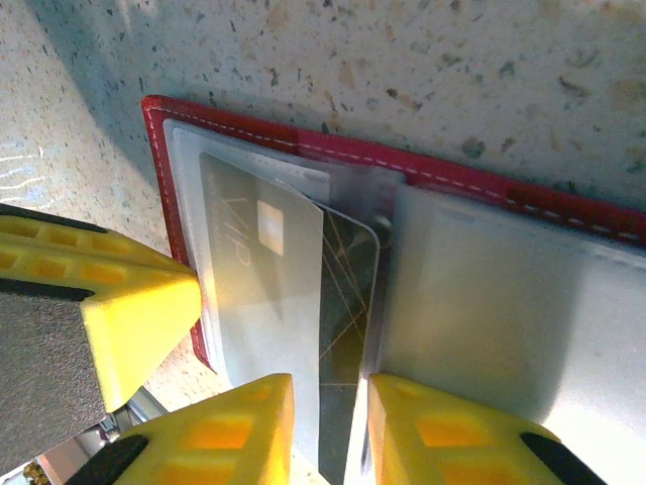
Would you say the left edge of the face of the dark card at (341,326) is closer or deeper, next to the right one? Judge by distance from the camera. deeper
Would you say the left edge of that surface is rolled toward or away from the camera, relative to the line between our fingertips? away from the camera
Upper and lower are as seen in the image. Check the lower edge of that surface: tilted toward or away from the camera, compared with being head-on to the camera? away from the camera
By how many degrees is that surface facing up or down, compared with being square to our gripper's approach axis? 0 deg
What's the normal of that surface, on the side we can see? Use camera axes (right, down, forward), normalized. (-0.62, 0.35, -0.70)
